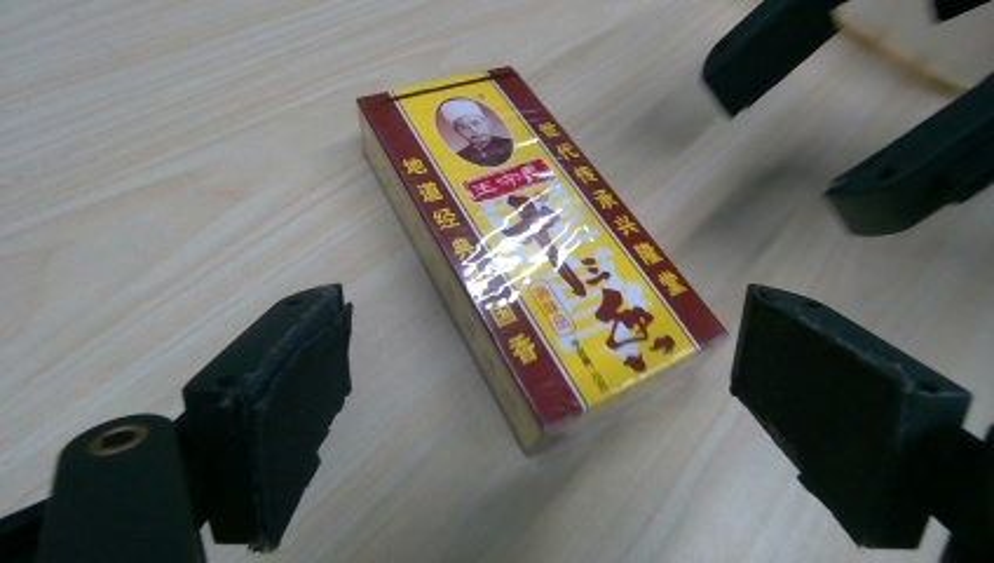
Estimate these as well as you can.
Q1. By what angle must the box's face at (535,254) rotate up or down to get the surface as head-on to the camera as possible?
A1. turn it 37 deg down

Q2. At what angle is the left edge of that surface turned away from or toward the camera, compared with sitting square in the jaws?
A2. 7 deg toward

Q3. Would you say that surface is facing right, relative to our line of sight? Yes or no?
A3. yes

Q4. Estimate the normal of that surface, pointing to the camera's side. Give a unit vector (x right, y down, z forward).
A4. [0.13, -0.54, -0.83]

